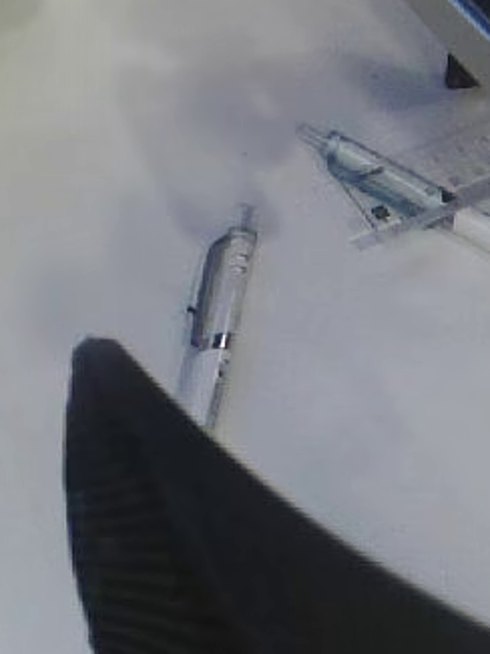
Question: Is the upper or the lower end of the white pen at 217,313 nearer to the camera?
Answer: lower

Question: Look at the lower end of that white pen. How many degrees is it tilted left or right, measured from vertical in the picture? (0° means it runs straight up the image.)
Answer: 14 degrees left

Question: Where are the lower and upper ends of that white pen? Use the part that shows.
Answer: 190,423 and 244,205

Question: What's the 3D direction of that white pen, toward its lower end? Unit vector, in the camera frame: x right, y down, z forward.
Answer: [-0.22, 0.90, -0.38]

